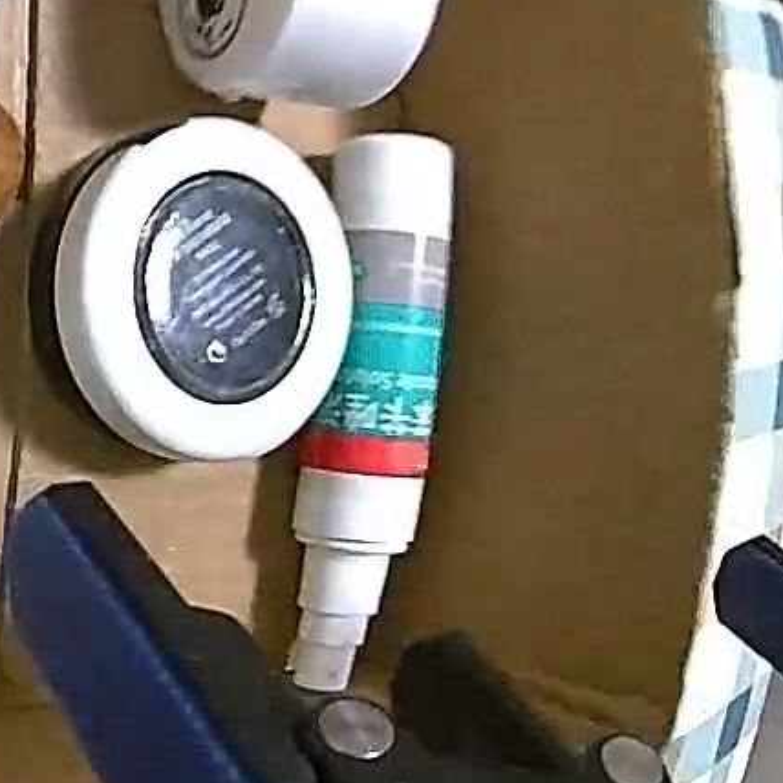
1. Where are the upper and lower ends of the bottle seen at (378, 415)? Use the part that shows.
(410, 135) and (313, 690)
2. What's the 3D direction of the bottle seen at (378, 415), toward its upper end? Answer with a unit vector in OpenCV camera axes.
(0.15, -0.99, -0.05)
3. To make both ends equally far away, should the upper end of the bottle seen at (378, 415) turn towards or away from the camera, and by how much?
Turn it 4° away from the camera.
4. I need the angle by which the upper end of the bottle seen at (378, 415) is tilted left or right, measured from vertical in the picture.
10° right.
